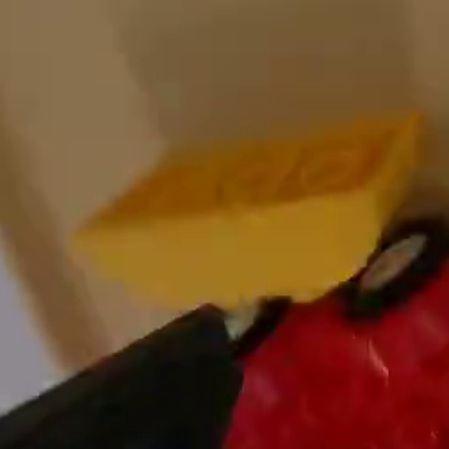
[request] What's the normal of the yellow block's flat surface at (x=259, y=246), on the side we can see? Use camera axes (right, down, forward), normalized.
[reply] [-0.50, 0.48, -0.72]
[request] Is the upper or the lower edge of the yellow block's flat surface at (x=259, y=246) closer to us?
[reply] The upper edge.
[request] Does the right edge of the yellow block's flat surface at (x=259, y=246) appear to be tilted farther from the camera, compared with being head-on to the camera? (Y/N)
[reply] N
